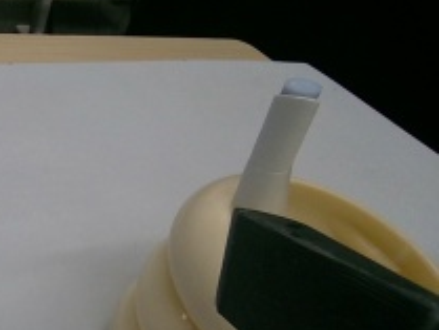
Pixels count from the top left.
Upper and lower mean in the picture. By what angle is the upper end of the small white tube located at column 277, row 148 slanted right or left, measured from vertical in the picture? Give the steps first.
Ends: upper column 304, row 78; lower column 252, row 212
Result: 21° right
